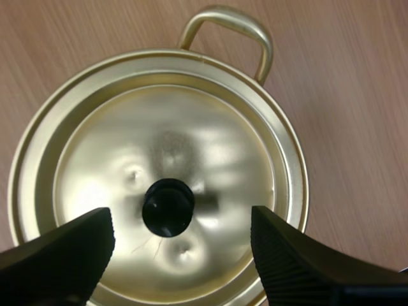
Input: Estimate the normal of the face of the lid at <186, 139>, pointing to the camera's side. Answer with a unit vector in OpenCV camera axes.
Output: x=0.07, y=0.02, z=-1.00
